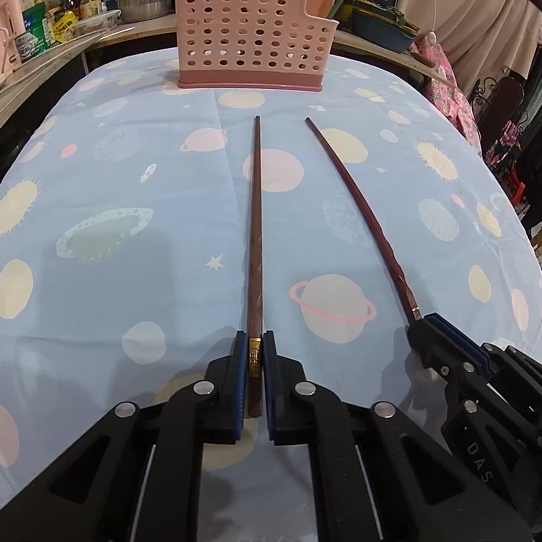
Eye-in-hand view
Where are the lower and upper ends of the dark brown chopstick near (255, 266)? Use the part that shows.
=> (254, 417) and (257, 115)
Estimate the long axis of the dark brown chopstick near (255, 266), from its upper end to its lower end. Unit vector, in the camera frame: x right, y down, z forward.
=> x=0.02, y=0.88, z=-0.47
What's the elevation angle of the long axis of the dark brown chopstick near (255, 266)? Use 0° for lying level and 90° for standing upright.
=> 2°
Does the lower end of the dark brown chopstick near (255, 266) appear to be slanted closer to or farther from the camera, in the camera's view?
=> Closer
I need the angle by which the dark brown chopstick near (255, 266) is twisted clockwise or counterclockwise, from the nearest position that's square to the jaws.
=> CW by 1°
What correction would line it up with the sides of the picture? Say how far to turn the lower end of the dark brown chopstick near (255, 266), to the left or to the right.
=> Turn it right by 1°
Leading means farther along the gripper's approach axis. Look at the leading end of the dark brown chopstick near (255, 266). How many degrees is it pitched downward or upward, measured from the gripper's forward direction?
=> Up by 47°
